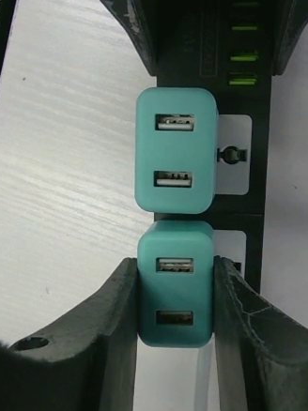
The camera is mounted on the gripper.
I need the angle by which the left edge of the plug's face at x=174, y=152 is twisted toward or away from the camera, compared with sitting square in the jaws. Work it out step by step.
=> Normal (right, down, forward): (-0.10, 0.10, -0.99)
Line between the fingertips: (1.00, 0.00, -0.07)
Result: Away from the camera by 2 degrees.
